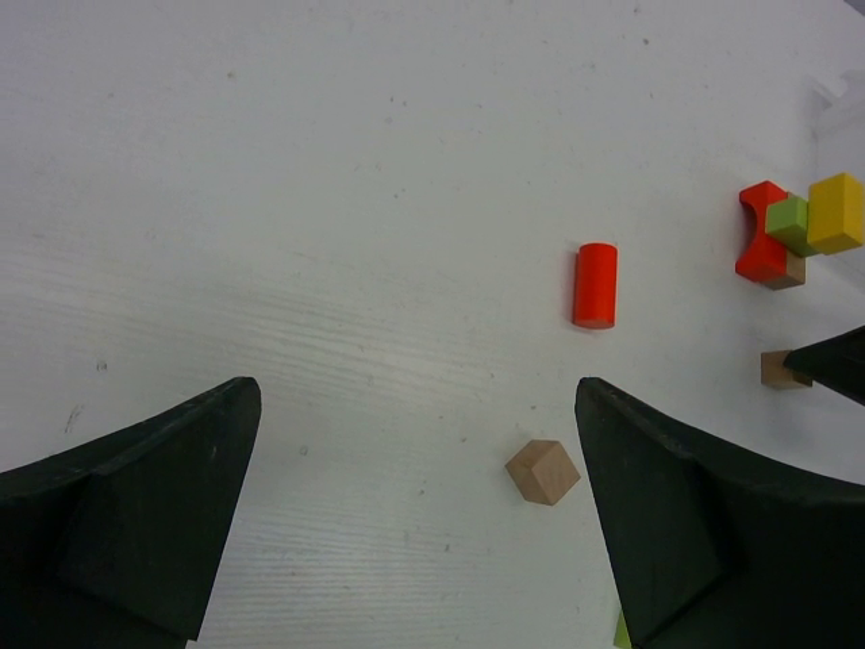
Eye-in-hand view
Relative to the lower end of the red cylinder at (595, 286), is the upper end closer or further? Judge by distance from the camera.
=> further
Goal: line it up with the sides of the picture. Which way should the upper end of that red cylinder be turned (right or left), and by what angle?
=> turn it 2° left
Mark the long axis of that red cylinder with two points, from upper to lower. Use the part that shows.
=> (597, 242) and (594, 329)
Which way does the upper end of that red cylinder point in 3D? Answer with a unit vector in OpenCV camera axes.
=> (0.10, -0.97, 0.23)
